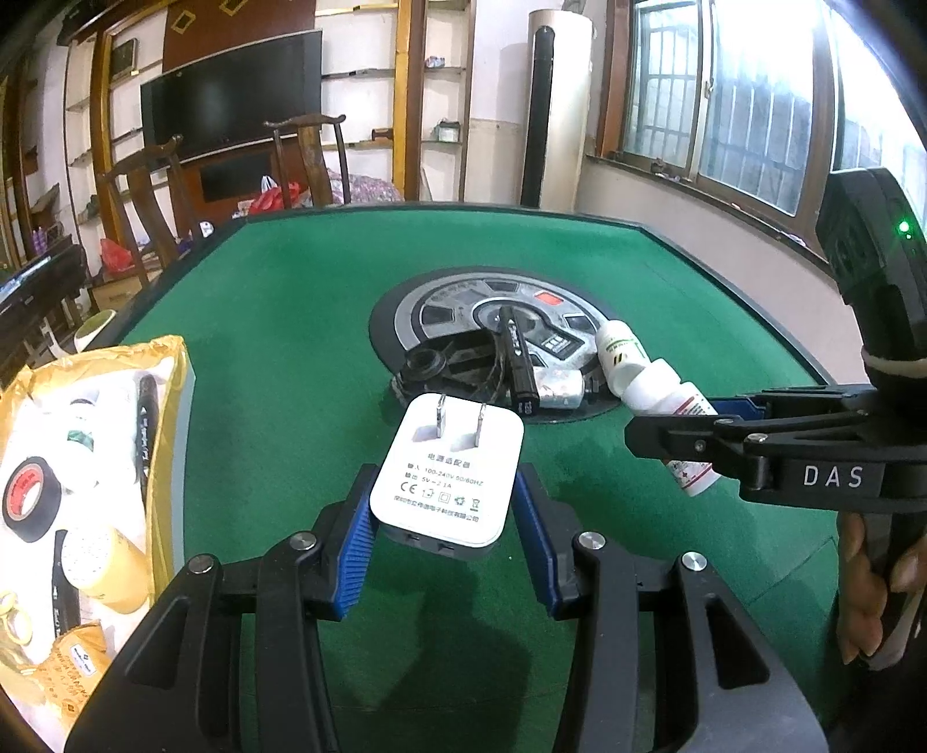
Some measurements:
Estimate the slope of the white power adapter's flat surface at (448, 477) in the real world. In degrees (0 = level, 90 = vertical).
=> 4 degrees
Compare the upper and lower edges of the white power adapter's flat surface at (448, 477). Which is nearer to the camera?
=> the lower edge
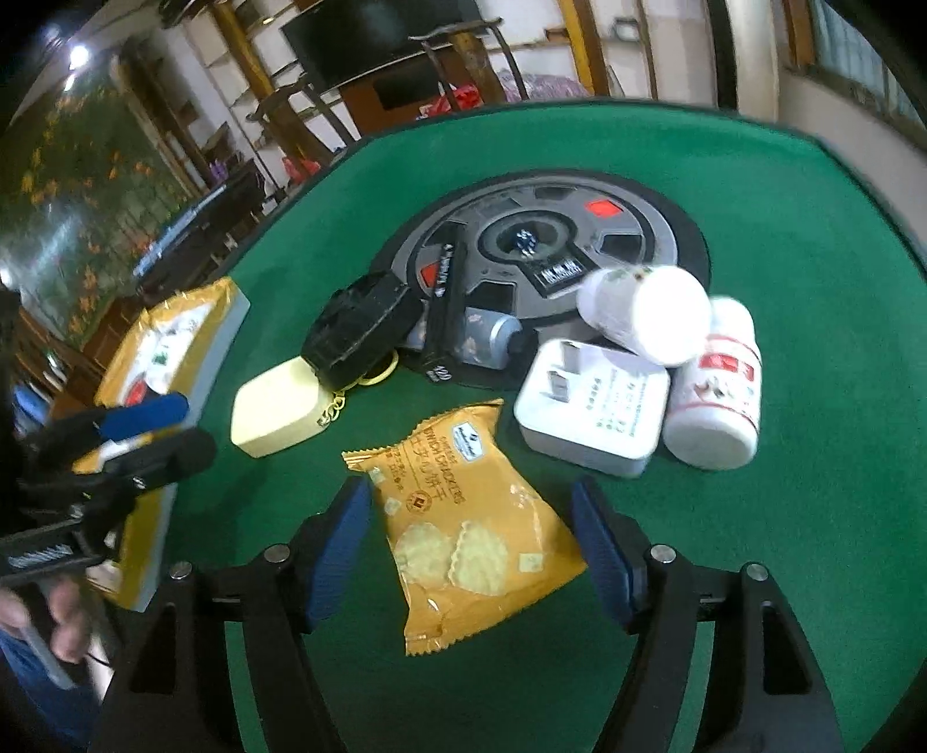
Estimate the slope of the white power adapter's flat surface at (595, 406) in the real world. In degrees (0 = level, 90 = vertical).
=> 2 degrees
